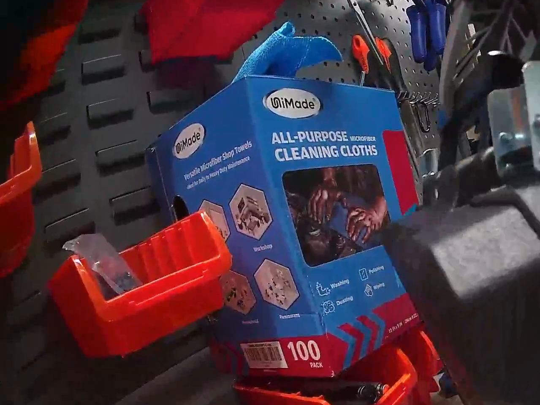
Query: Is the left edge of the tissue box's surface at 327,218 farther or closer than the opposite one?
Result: closer
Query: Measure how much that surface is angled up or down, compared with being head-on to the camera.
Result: up by 14°
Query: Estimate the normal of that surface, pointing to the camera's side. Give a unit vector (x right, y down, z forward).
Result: [0.55, -0.21, -0.81]
